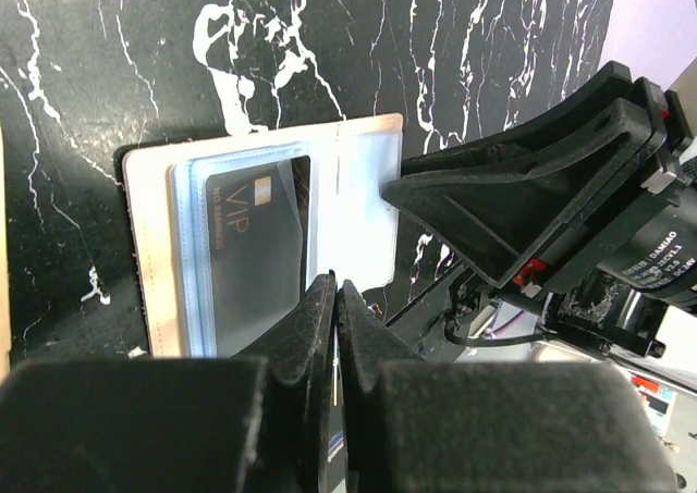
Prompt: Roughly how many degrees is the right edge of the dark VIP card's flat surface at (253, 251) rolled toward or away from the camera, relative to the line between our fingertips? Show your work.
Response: Normal (right, down, forward): (0.75, 0.29, -0.60)
Line between the fingertips: (1.00, 0.00, 0.01)
Result: Away from the camera by 48°.

